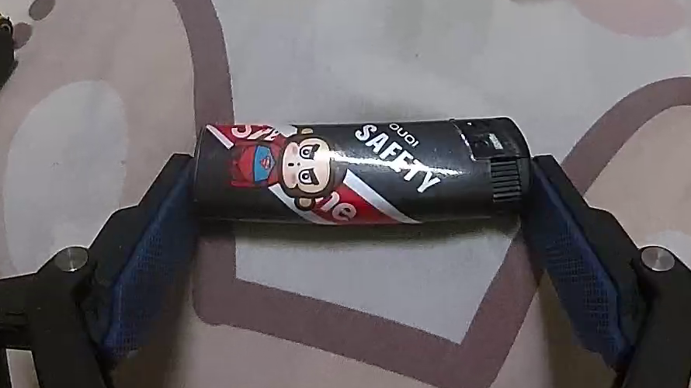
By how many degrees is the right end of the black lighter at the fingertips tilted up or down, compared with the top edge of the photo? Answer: up by 2 deg
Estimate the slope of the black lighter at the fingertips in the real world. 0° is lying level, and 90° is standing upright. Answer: 0 deg
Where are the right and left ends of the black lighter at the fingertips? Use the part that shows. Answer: (532,164) and (191,176)
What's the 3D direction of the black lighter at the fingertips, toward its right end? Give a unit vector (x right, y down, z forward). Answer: (1.00, -0.03, -0.01)
